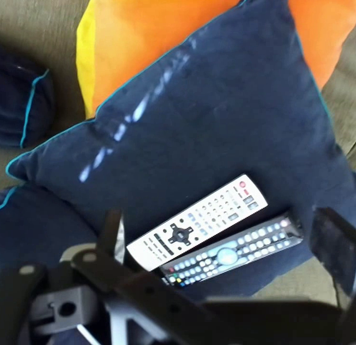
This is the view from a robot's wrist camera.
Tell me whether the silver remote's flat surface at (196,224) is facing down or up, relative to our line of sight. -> down
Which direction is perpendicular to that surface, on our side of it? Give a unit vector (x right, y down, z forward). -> x=-0.09, y=0.36, z=-0.93
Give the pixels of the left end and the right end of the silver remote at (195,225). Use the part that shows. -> (133,260) and (258,189)
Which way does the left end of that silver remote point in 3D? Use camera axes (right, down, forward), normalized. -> x=-0.81, y=0.52, z=0.28
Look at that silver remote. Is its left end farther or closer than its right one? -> farther
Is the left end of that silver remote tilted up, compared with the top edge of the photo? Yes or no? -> no
